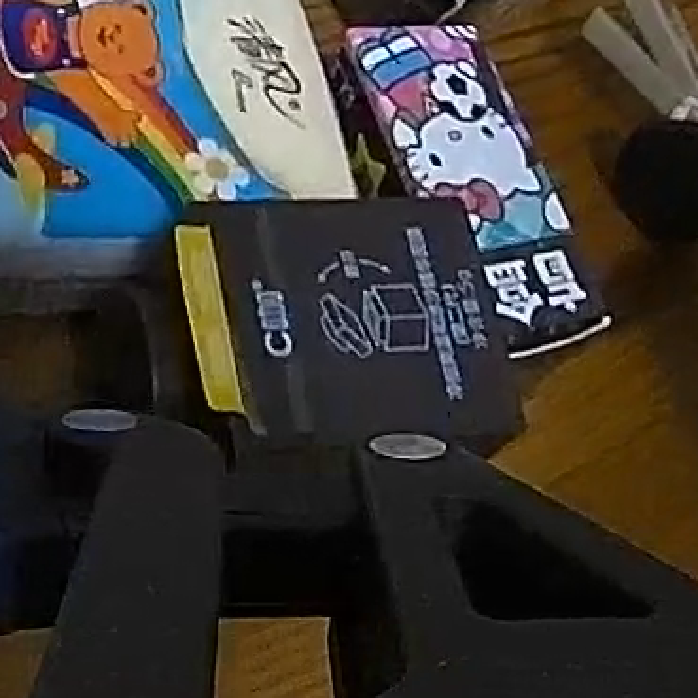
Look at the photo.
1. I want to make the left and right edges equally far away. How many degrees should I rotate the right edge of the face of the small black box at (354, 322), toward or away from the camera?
turn it 29° toward the camera
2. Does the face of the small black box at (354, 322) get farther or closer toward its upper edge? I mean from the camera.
farther
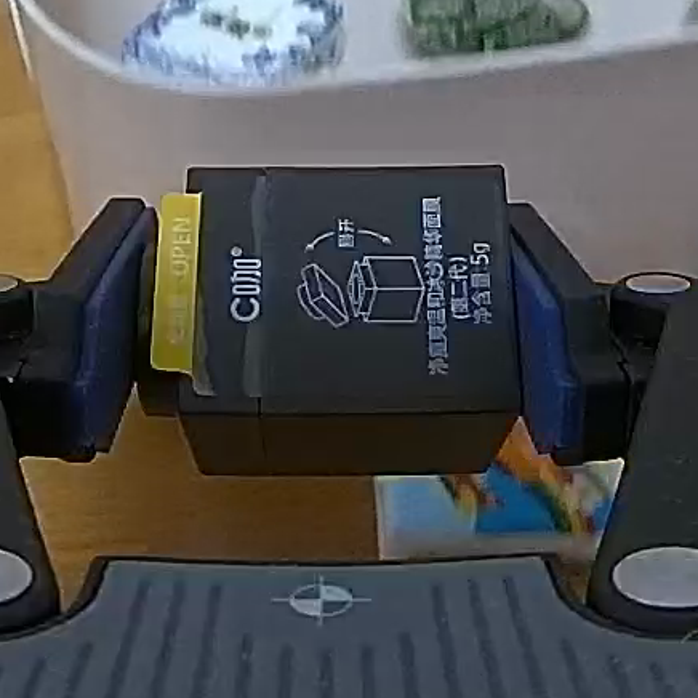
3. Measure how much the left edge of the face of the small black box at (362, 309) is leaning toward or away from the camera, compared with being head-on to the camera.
2° away
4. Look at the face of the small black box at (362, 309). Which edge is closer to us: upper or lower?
lower
